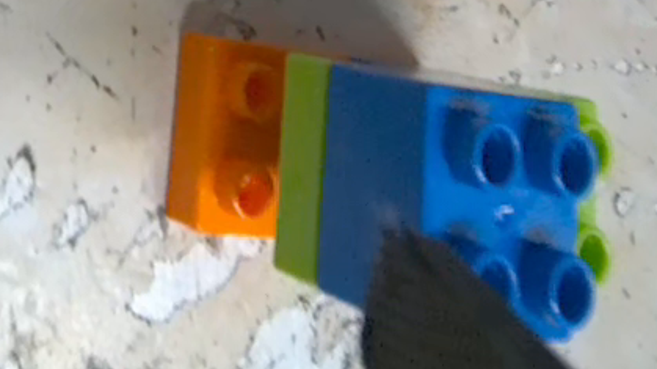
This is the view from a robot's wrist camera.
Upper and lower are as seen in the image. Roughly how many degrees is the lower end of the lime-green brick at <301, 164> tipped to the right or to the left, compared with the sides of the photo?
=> 3° to the left.
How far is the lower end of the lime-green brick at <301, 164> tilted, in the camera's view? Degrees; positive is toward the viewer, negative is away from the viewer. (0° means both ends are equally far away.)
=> -5
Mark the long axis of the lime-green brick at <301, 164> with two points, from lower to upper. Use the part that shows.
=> <294, 279> and <307, 55>
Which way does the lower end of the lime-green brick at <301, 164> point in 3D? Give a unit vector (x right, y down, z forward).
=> [-0.12, 0.99, 0.10]
